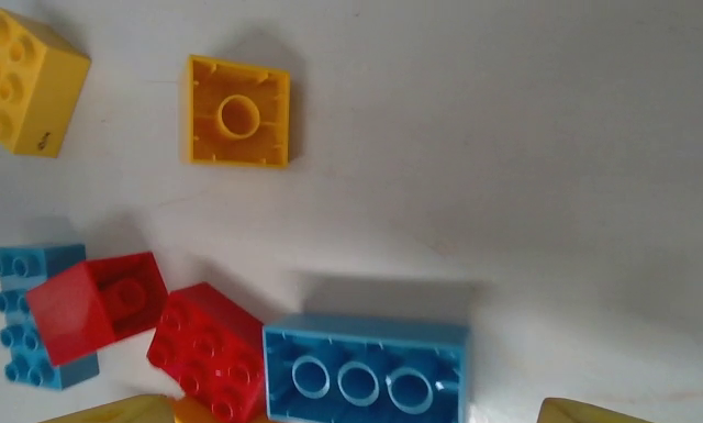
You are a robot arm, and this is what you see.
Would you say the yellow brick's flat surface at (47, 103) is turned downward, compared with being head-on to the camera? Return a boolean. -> true
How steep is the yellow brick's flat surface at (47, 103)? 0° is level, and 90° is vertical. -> 89°
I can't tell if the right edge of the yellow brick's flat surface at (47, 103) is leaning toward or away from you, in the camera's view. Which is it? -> away from me
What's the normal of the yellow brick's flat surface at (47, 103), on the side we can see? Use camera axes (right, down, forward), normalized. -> x=0.78, y=0.58, z=-0.25
